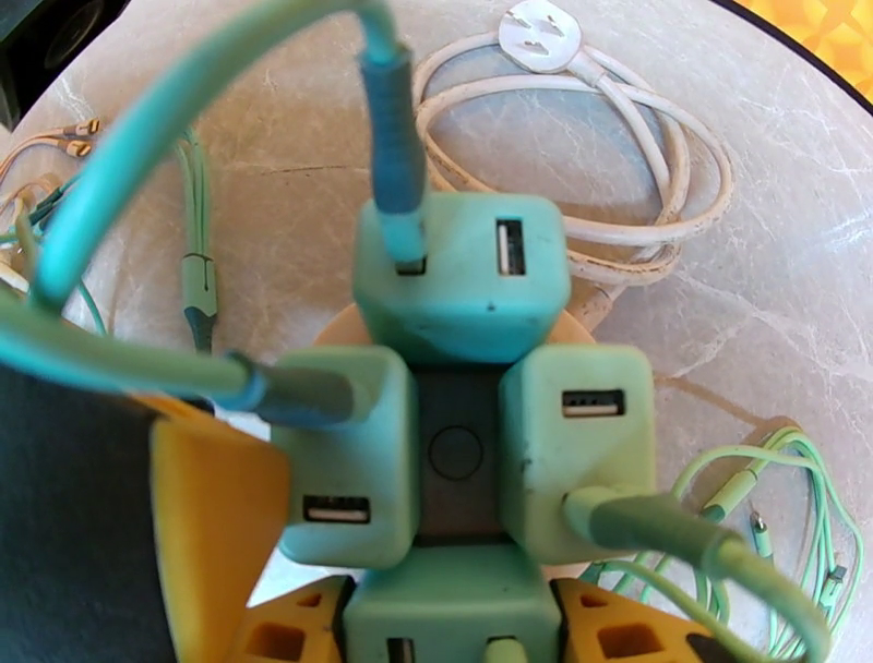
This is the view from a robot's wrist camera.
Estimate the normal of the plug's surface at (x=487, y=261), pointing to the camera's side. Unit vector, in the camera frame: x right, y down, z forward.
x=-0.02, y=-0.26, z=-0.96

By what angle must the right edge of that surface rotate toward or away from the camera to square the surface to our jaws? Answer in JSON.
{"turn": "toward", "degrees": 1}

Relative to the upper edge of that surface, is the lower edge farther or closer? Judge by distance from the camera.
closer

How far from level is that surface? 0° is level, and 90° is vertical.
4 deg

